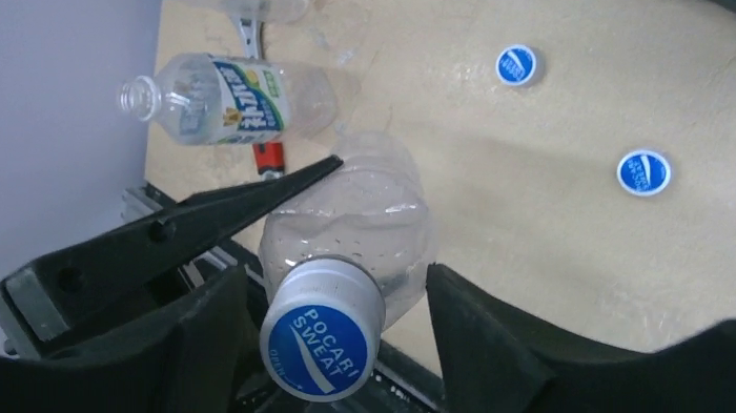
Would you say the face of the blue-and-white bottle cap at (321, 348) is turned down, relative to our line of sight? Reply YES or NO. YES
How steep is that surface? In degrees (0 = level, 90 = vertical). 30°
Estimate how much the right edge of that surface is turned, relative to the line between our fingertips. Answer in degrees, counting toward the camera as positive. 9
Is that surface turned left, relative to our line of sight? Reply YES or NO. YES
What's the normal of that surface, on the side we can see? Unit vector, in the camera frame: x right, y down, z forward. [-0.09, 0.27, -0.96]
